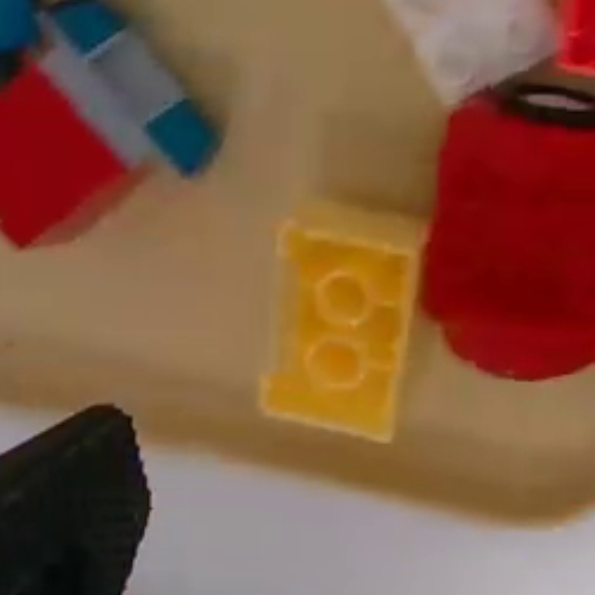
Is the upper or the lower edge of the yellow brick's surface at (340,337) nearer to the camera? Upper.
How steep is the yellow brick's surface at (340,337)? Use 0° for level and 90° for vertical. 0 degrees.
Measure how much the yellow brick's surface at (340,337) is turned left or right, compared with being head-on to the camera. Left by 22 degrees.
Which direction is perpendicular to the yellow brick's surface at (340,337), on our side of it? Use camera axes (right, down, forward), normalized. (-0.38, 0.36, -0.85)
